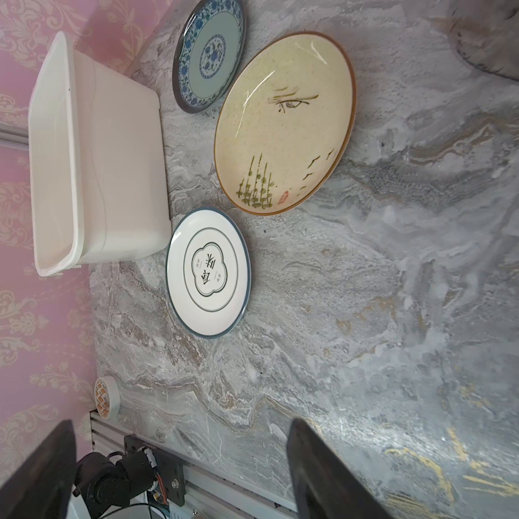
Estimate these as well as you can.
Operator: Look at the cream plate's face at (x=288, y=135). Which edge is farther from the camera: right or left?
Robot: The left edge.
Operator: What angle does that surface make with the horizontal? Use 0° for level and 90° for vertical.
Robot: 0°.
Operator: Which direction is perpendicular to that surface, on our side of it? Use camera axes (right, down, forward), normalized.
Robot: x=-0.60, y=0.00, z=-0.80
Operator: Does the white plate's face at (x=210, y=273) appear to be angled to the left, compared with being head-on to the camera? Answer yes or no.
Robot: Yes.
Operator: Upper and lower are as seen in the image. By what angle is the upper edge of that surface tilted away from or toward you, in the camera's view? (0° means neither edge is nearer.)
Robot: Toward me by 2°.
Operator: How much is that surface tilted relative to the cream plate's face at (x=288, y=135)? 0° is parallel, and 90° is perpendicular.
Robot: 0°.
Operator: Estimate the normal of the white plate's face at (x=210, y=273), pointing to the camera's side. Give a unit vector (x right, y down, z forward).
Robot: x=-0.59, y=0.00, z=-0.81
